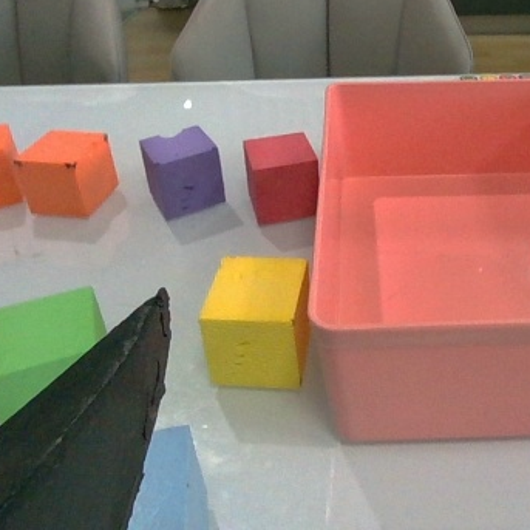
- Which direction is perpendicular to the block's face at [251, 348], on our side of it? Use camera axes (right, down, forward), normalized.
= (-0.20, 0.63, -0.76)
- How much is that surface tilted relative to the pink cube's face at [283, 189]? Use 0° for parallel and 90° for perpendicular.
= 18°.
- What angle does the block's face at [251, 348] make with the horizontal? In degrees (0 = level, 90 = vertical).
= 89°.
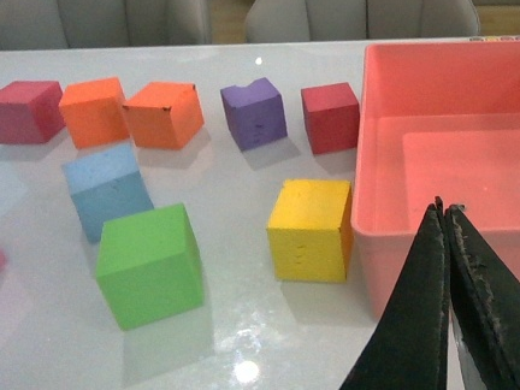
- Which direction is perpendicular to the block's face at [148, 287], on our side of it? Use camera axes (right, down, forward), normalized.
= (0.19, 0.60, -0.78)
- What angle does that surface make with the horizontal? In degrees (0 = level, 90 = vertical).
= 90°.
